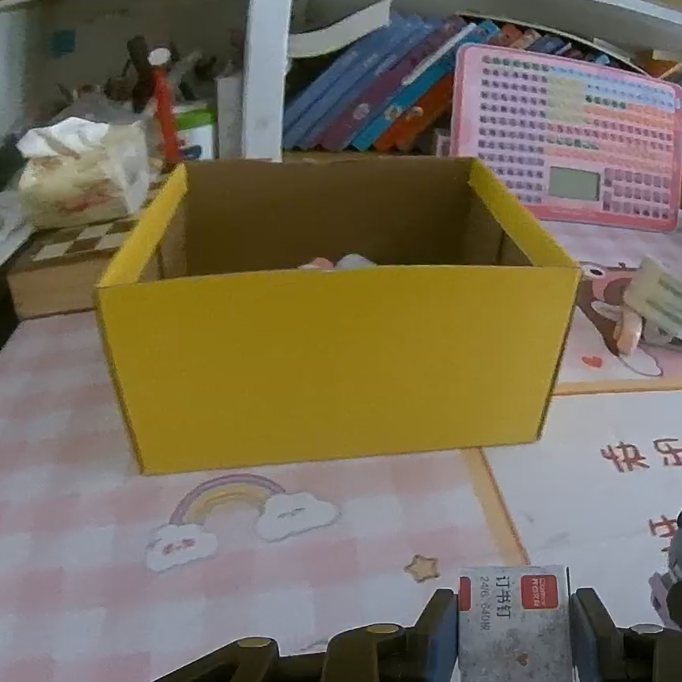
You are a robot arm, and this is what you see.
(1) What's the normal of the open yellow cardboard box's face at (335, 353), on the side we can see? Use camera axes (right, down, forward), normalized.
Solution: x=0.07, y=0.54, z=-0.84
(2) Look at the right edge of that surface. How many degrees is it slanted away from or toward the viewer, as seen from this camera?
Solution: Away from the viewer by 5 deg.
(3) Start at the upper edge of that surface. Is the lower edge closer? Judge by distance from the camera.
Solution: No.
